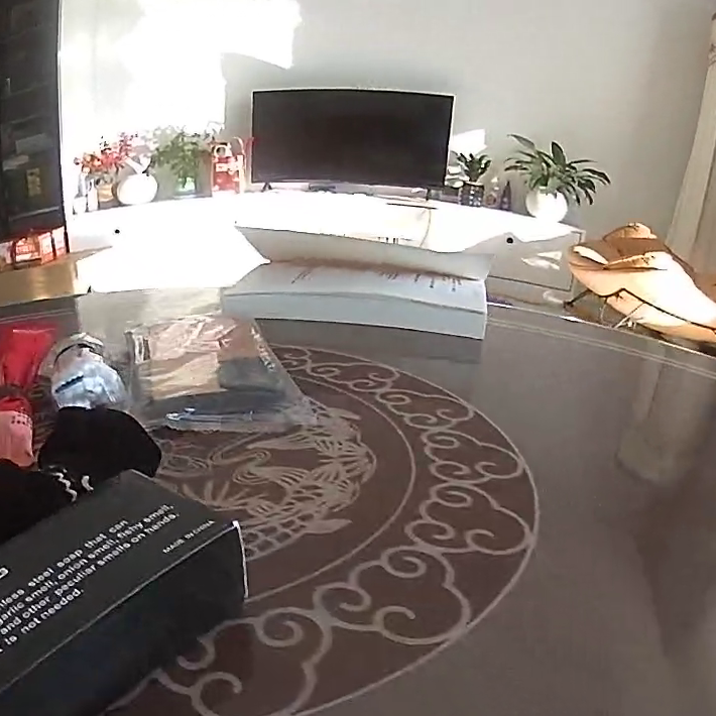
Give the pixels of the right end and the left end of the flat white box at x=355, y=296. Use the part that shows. x=488, y=314 and x=221, y=291
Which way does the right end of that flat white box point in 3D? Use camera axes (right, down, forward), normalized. x=0.99, y=0.11, z=-0.11
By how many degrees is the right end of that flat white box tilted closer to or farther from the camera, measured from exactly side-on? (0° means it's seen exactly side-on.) 7° closer to the camera
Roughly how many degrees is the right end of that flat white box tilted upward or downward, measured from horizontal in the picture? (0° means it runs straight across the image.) 5° downward
